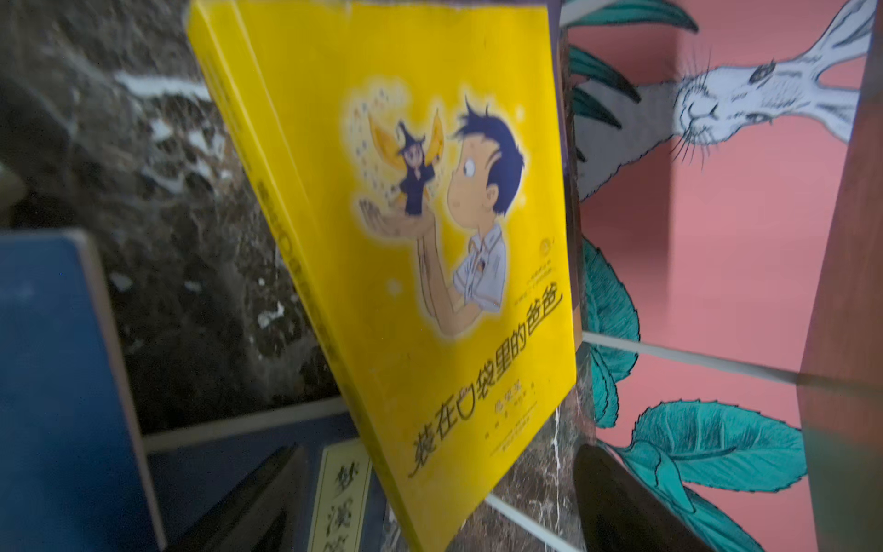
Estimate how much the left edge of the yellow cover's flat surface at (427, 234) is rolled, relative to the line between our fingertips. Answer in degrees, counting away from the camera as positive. -40
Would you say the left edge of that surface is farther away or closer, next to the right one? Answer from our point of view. Closer.
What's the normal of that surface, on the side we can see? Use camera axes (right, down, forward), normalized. x=0.66, y=0.10, z=-0.74
